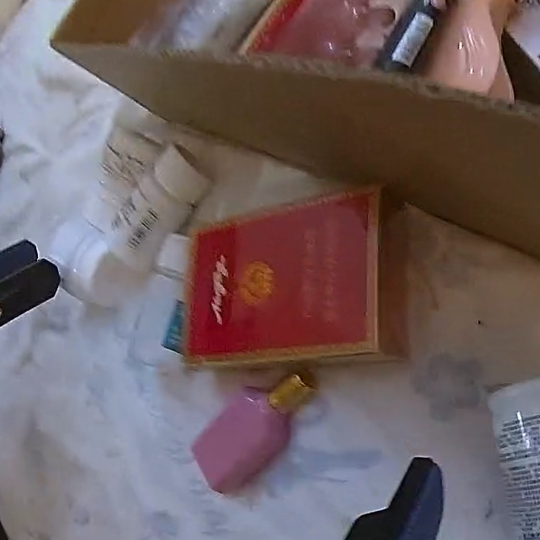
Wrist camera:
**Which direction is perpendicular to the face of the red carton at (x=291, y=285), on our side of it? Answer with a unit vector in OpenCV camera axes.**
(-0.61, -0.24, -0.75)

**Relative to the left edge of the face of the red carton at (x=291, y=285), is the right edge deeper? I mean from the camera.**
No

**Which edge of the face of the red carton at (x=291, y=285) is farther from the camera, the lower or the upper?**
Upper

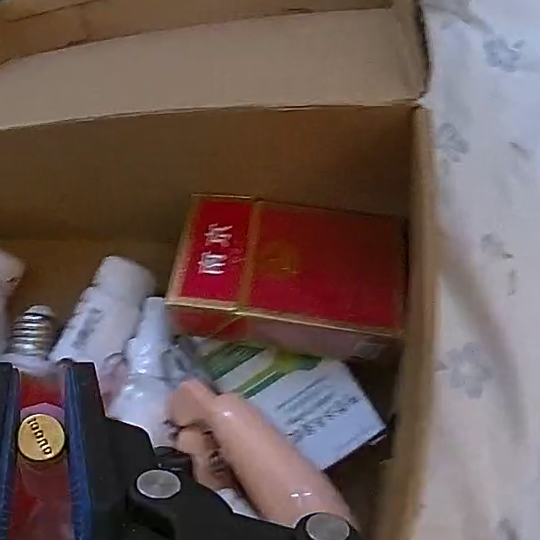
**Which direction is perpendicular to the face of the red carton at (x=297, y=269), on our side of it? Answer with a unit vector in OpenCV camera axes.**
(0.06, -0.50, -0.86)

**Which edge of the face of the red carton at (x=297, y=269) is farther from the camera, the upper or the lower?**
Upper

